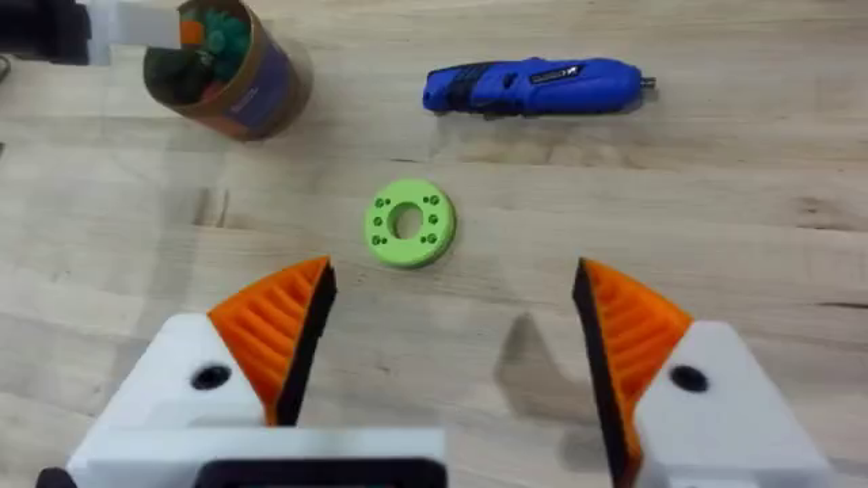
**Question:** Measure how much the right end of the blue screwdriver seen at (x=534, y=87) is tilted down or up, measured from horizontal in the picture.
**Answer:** 0°

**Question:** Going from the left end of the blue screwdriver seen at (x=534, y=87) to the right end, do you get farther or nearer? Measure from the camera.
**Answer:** nearer

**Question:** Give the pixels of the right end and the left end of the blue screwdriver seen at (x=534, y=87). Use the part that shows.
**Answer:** (x=655, y=88) and (x=423, y=87)

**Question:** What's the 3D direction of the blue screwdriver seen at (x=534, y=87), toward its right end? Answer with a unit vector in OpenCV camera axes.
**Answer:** (0.94, 0.10, -0.34)

